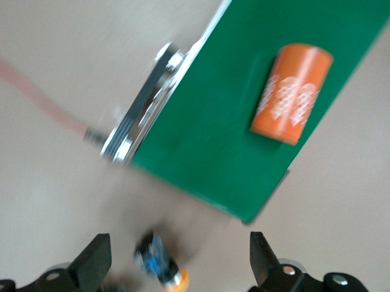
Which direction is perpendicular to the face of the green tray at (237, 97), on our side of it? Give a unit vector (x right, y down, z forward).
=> [0.16, 0.22, -0.96]
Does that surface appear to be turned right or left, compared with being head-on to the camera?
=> Right
